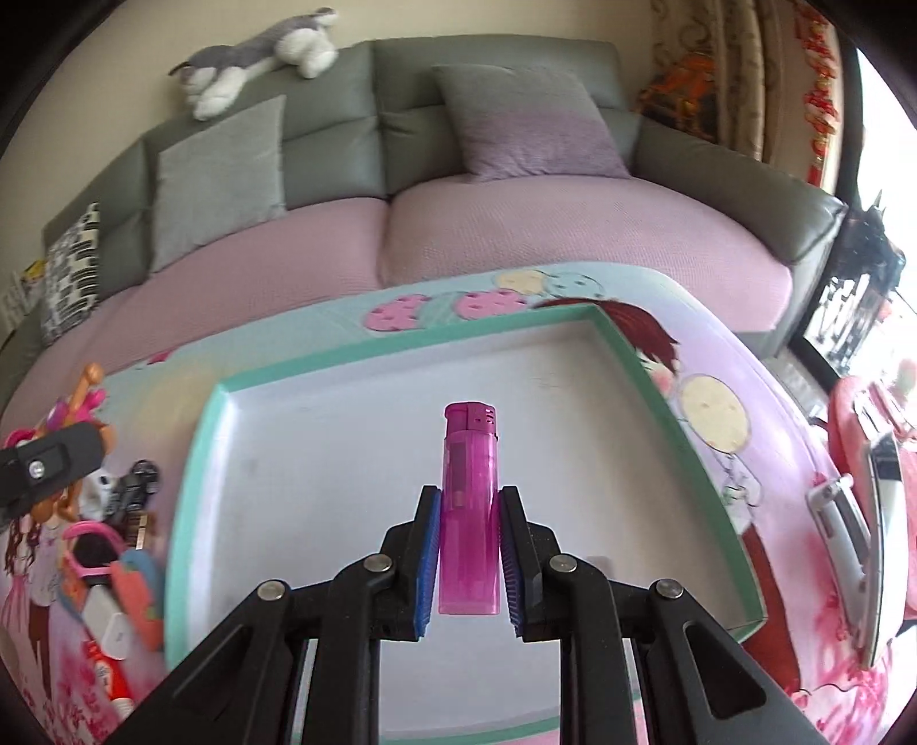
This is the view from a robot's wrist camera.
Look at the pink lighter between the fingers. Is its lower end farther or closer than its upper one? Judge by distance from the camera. Closer.
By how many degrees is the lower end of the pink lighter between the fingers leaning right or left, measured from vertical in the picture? Left by 1 degree.
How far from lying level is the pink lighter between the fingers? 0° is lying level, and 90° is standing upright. 9 degrees.
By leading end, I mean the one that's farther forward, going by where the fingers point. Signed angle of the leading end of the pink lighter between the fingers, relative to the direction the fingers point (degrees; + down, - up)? -43
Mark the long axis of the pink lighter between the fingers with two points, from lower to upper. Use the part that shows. <469, 615> and <472, 401>
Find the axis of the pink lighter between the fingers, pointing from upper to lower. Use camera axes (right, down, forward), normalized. (-0.03, 0.80, -0.60)
